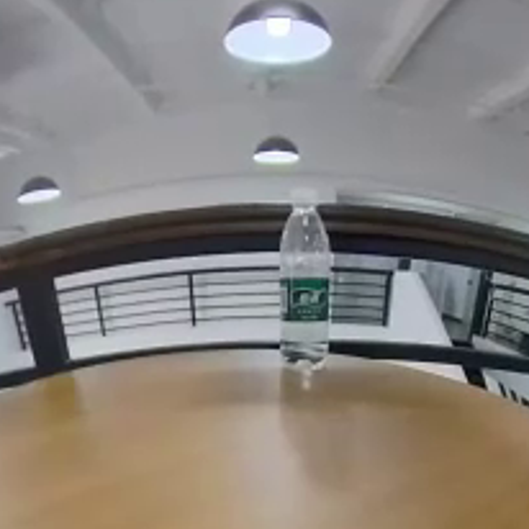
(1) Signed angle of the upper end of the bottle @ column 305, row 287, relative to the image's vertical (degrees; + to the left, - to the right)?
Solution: -1
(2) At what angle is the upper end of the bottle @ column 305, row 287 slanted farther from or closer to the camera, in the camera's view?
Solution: farther by 2°
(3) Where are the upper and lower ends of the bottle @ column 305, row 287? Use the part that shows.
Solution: column 306, row 204 and column 304, row 365
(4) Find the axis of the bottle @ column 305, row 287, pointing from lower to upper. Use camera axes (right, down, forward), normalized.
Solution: [-0.02, -1.00, 0.09]
